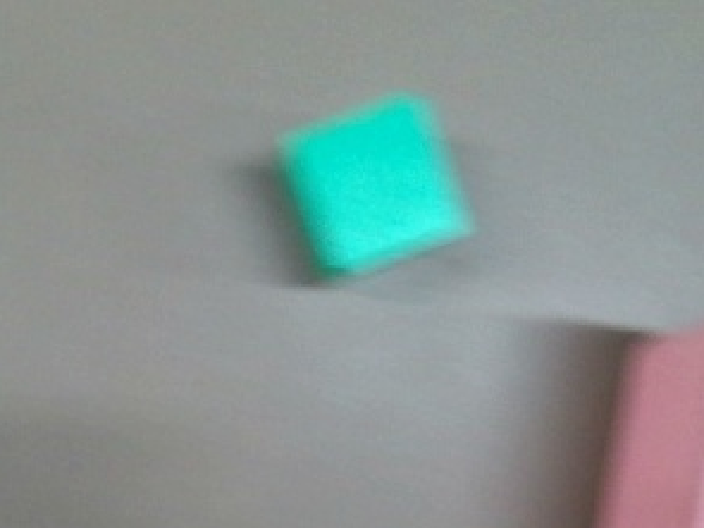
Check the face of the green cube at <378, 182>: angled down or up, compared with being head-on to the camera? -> up
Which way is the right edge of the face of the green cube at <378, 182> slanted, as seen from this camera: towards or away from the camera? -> away
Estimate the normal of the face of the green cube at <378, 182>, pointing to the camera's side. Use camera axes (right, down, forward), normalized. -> [0.15, -0.14, -0.98]
